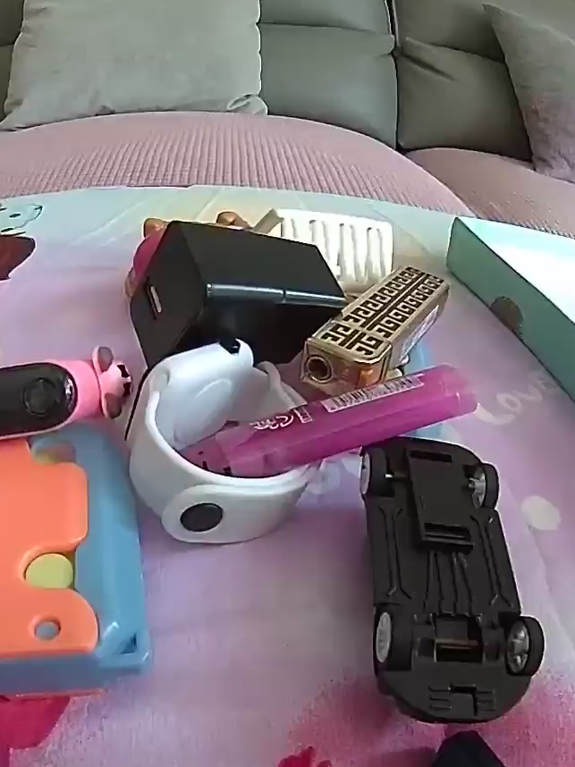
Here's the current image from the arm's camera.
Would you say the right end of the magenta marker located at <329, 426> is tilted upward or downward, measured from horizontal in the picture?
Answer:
up
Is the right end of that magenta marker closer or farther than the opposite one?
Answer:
farther
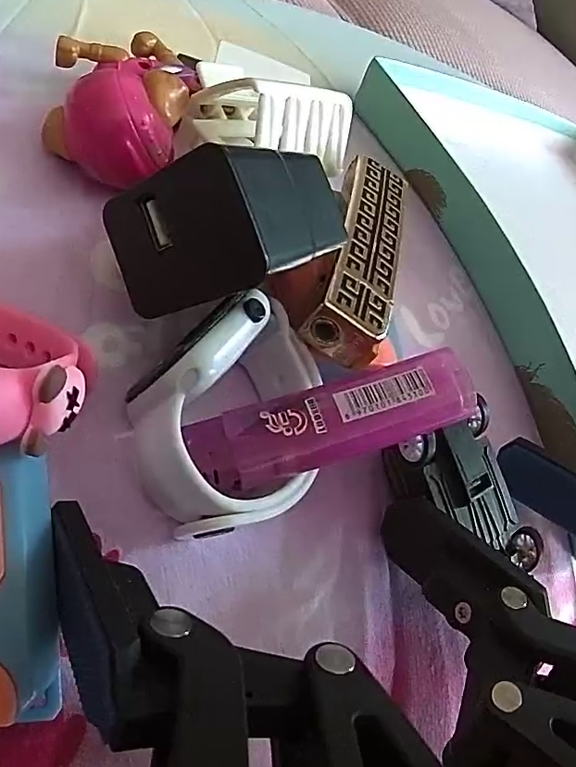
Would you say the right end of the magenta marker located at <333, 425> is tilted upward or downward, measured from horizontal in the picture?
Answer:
up
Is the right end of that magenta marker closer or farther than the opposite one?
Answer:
farther
